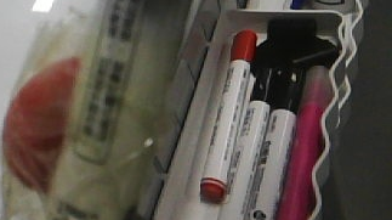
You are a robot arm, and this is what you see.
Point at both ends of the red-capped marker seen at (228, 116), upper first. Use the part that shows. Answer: (249, 30) and (209, 201)
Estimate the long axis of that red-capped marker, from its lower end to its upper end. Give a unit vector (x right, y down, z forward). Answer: x=0.21, y=-0.78, z=0.59
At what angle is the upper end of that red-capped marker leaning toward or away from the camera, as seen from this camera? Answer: 37 degrees away from the camera
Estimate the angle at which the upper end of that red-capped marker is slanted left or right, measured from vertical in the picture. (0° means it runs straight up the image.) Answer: 13 degrees right
